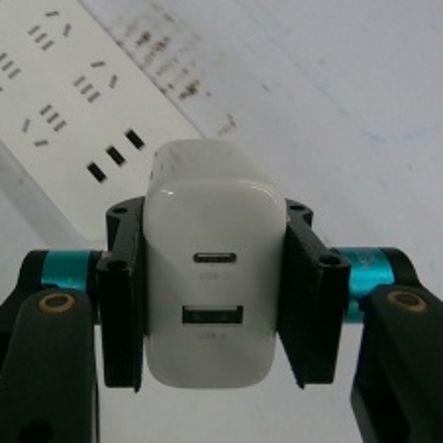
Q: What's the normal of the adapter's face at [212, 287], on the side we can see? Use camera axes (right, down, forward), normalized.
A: x=0.15, y=0.33, z=-0.93
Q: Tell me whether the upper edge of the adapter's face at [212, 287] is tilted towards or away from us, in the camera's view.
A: towards
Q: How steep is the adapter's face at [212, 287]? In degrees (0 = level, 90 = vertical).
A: 24 deg
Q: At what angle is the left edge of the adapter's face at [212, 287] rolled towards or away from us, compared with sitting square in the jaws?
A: 0 deg
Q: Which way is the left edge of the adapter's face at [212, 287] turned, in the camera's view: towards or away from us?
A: towards
